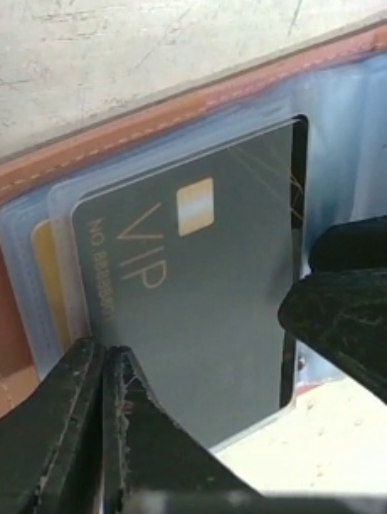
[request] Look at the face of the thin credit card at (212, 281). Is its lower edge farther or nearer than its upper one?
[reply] farther
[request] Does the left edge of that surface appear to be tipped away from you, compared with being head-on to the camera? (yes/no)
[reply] no
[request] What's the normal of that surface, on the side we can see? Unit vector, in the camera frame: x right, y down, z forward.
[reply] (0.51, 0.46, -0.72)
